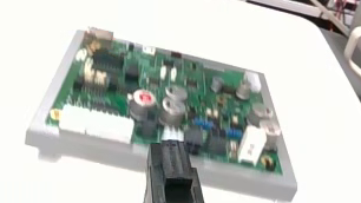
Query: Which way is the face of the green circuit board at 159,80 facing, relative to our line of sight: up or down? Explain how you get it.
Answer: Normal (right, down, forward): x=0.27, y=-0.80, z=-0.54
Result: up
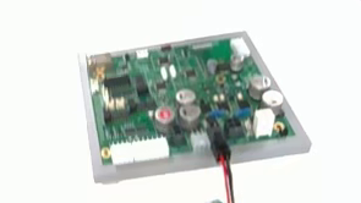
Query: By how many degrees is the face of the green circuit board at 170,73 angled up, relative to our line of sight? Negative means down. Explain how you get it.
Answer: Normal (right, down, forward): x=0.01, y=-0.68, z=-0.73
Result: 46
